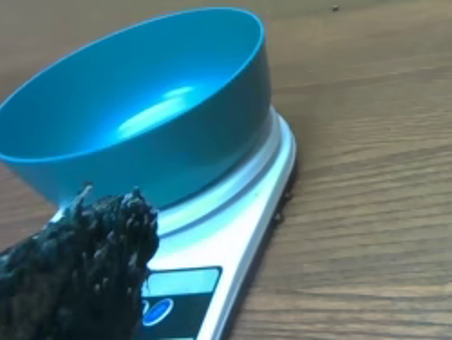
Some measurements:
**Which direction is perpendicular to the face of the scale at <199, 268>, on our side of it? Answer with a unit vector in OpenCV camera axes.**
(-0.37, -0.71, -0.61)

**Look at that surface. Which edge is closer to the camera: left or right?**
Right.

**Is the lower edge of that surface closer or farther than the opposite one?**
Closer.

